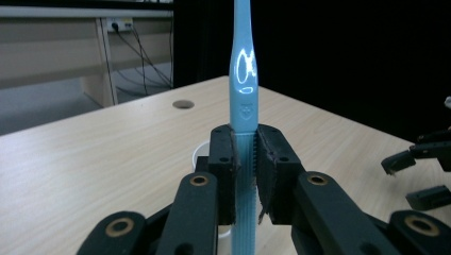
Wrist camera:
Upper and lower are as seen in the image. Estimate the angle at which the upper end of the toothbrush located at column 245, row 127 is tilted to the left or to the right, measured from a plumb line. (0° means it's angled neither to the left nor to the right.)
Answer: To the left by 12°
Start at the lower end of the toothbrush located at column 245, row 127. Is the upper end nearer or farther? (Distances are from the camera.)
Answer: Nearer
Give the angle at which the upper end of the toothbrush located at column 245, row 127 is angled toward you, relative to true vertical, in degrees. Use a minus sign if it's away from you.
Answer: -24
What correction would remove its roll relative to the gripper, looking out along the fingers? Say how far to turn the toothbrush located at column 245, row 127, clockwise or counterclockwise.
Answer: Turn it clockwise by 1°
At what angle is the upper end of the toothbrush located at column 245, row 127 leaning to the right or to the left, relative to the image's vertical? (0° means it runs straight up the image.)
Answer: To the left by 1°
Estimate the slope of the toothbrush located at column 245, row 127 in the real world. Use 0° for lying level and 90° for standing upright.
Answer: 64°
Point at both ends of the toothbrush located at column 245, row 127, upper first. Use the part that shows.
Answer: column 243, row 0 and column 246, row 254
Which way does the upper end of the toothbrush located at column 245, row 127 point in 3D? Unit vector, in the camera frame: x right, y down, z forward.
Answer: (-0.02, -0.99, -0.12)
